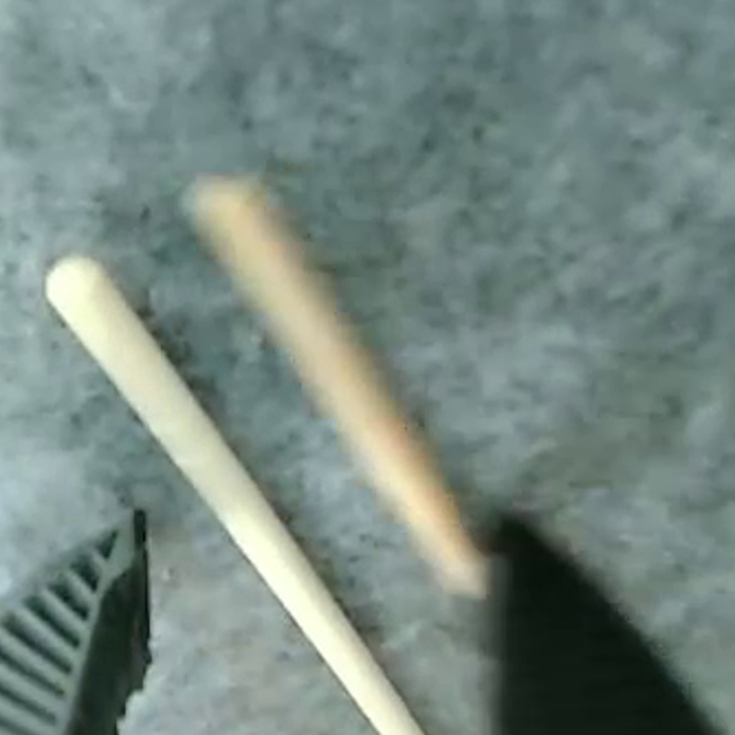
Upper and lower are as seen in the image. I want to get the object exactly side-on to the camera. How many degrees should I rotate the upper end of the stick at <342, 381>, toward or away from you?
Turn it away from me by 42 degrees
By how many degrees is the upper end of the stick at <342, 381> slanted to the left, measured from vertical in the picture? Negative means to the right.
34
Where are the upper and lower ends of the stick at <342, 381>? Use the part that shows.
<207, 177> and <483, 592>
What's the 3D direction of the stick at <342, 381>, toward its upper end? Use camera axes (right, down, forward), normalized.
(-0.41, -0.66, -0.63)
